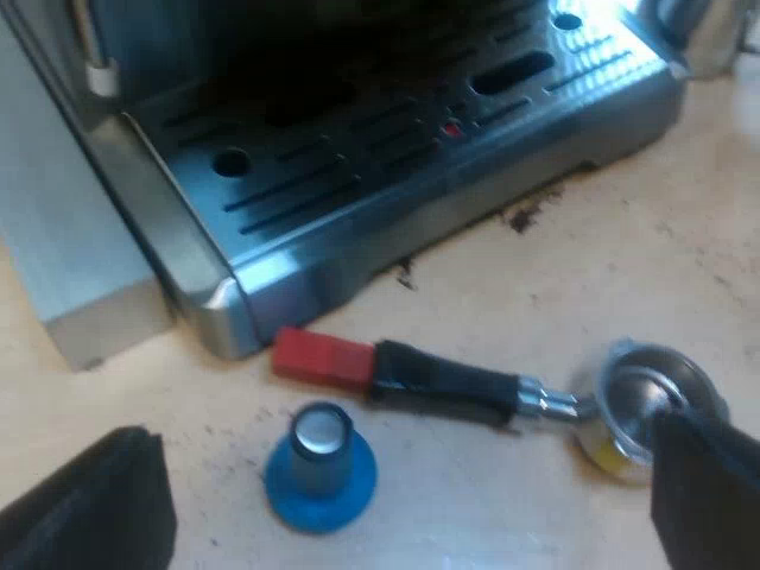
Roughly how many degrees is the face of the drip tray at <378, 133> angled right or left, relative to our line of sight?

right by 6 degrees

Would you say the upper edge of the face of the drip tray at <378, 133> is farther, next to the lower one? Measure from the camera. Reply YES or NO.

YES

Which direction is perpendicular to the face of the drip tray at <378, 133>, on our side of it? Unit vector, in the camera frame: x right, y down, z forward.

x=0.08, y=-0.53, z=-0.85

